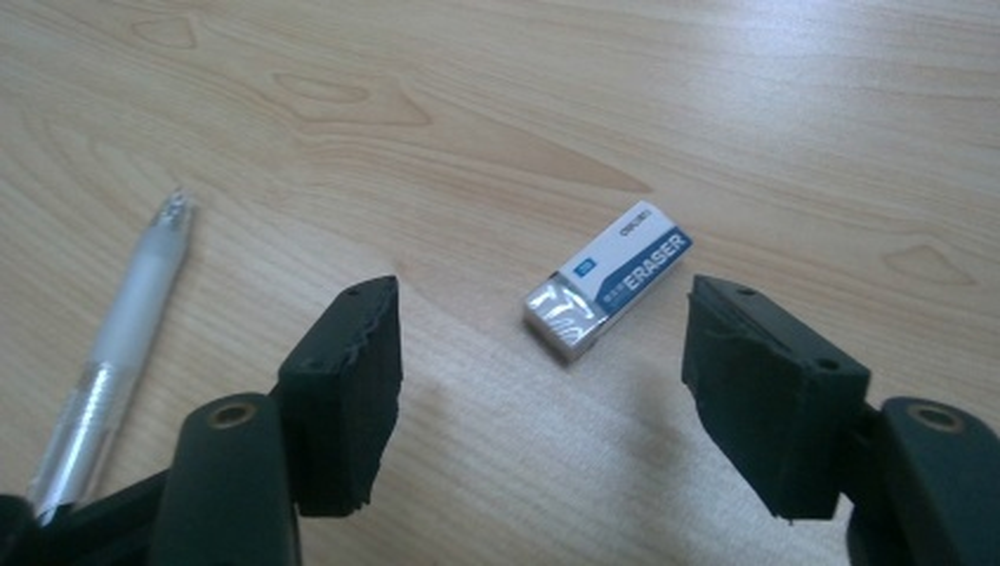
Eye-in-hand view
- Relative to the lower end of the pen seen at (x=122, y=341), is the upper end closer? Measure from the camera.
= no
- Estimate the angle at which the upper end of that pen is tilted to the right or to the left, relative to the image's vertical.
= right by 22 degrees
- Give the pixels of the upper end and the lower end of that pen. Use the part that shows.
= (x=182, y=191) and (x=49, y=520)
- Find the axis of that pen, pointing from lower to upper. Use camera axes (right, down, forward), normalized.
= [0.06, -0.90, 0.43]
